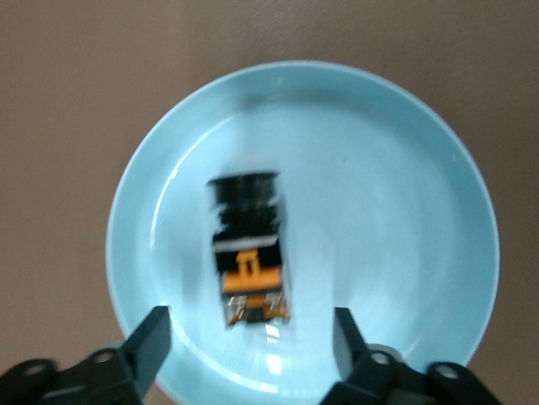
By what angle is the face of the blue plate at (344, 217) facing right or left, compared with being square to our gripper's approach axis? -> Left by 3 degrees
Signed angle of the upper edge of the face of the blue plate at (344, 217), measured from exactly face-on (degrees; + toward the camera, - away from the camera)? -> 6
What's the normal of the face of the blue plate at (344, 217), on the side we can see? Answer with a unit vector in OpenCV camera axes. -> x=-0.06, y=0.07, z=-1.00
